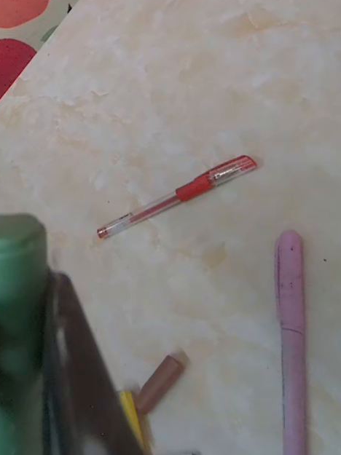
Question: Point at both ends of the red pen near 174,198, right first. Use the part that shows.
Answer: 254,158 and 98,235

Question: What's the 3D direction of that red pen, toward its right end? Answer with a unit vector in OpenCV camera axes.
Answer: (0.84, -0.39, -0.38)

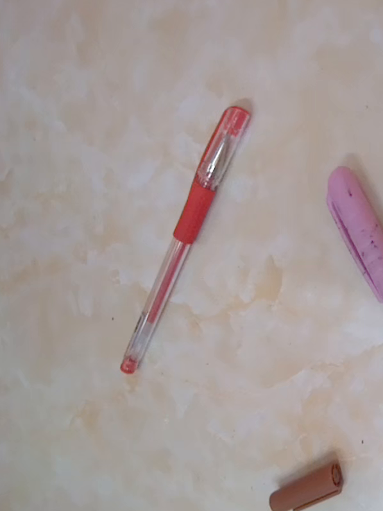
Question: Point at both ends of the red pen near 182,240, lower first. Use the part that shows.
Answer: 126,373 and 238,105

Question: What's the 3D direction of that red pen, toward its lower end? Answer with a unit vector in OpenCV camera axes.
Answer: (-0.38, 0.83, 0.40)

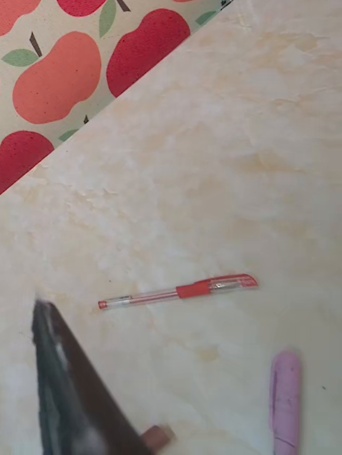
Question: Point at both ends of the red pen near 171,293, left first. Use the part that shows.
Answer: 97,306 and 256,278

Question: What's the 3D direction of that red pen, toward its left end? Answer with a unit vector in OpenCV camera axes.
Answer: (-0.93, 0.31, 0.19)

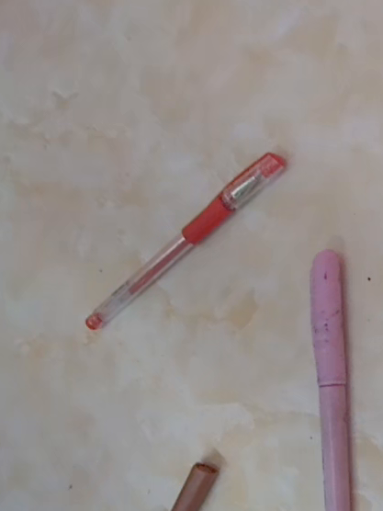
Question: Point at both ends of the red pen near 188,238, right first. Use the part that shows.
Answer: 280,155 and 88,328

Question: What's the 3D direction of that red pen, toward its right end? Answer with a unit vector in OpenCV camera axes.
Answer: (0.63, -0.56, -0.53)

